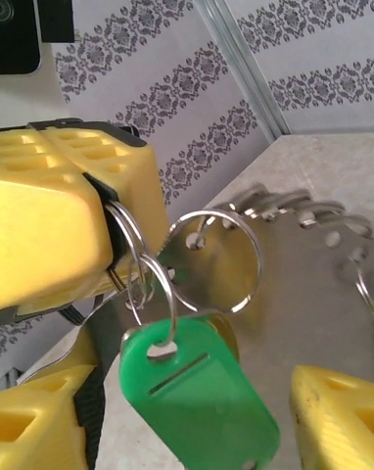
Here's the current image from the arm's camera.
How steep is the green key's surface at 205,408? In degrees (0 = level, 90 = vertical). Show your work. Normal (right, down, forward): (0.16, 0.23, -0.96)
Up: (-0.54, -0.72, -0.44)
Result: 80°
